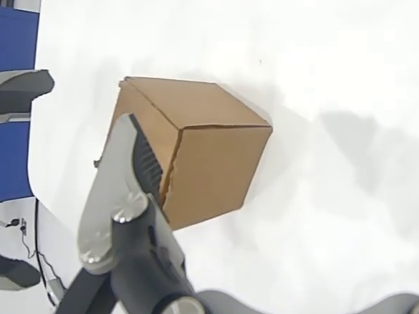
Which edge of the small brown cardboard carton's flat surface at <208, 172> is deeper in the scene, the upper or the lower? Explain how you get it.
Normal (right, down, forward): [0.56, 0.54, -0.63]
Result: lower
